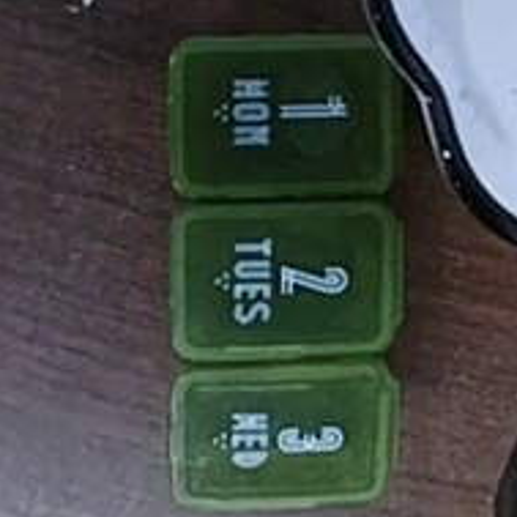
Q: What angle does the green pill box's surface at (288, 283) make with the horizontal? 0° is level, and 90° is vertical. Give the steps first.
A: Normal (right, down, forward): x=0.06, y=0.16, z=-0.98
Up: x=0.06, y=0.15, z=-0.99
Result: 1 deg
